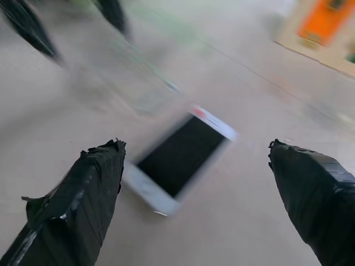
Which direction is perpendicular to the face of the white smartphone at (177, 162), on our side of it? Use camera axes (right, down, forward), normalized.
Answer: (0.17, -0.59, -0.79)
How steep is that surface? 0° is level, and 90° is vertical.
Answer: 2°
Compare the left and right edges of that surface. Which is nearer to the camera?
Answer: left
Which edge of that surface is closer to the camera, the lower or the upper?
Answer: lower
